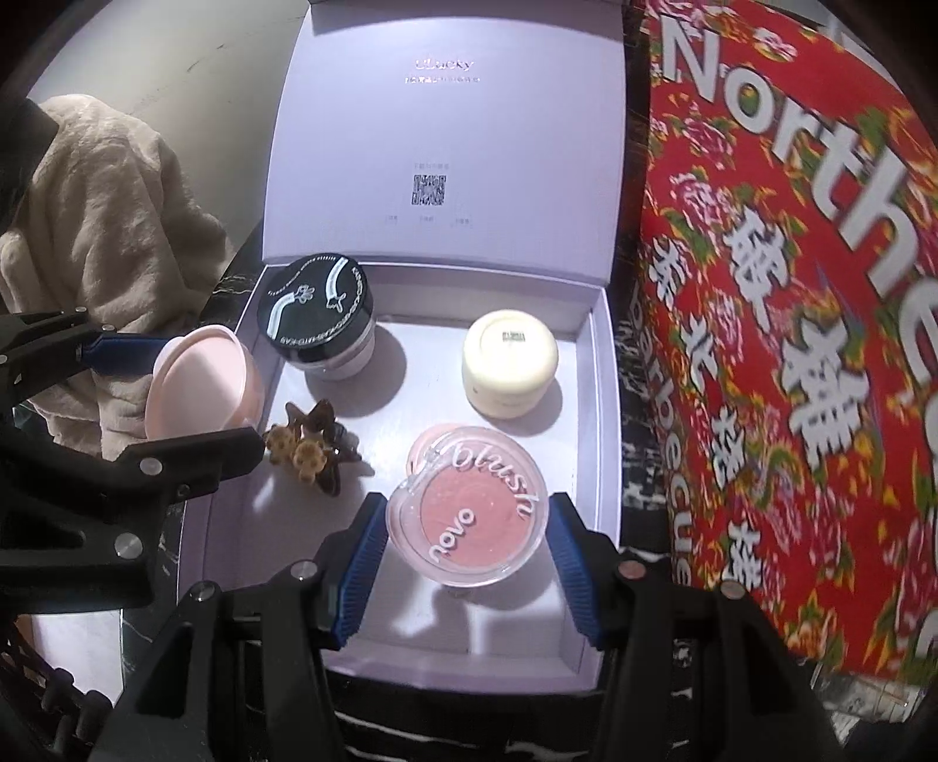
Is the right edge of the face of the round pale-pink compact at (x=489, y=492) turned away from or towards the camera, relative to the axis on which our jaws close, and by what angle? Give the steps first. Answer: Normal (right, down, forward): x=-0.04, y=-0.36, z=-0.93
Line between the fingertips: x=1.00, y=0.00, z=0.01
Result: towards the camera by 3 deg
